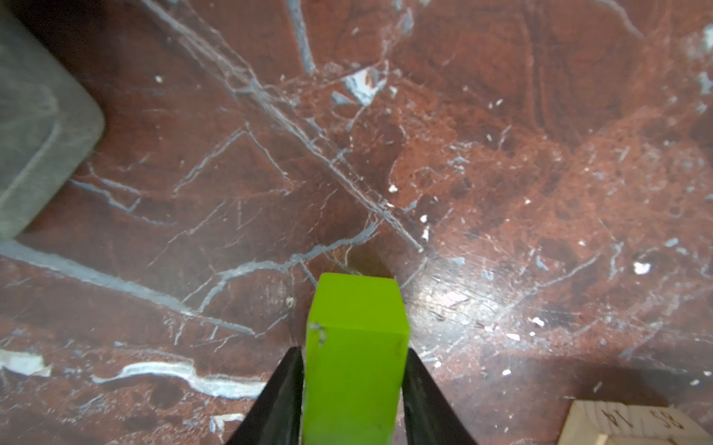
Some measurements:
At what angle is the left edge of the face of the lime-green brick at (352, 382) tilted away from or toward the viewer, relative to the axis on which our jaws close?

0°

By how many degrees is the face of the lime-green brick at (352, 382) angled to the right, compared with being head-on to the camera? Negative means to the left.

0

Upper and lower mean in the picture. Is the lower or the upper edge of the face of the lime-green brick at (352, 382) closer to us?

upper

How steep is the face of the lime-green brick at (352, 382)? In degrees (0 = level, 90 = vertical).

2°

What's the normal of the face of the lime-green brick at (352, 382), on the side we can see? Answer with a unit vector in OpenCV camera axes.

[0.02, 0.24, -0.97]

